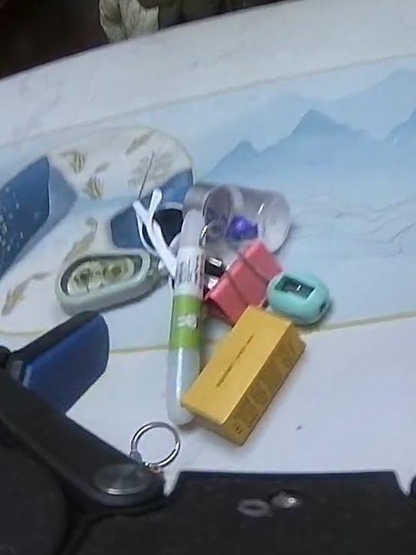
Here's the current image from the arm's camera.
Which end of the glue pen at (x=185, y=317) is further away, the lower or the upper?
upper
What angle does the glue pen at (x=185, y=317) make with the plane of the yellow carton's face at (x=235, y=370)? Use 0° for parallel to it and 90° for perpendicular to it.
11 deg
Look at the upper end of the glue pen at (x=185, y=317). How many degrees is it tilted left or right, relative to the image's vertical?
right by 5 deg
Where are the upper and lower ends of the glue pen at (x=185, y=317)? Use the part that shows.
(x=195, y=210) and (x=178, y=424)
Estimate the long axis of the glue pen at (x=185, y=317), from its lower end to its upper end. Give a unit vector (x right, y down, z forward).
x=0.07, y=-0.88, z=0.46
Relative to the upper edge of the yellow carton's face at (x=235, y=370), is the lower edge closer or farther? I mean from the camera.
closer
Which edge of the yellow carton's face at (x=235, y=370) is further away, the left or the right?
left
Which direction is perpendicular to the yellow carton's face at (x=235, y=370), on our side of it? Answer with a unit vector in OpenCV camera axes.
x=-0.32, y=-0.61, z=-0.73
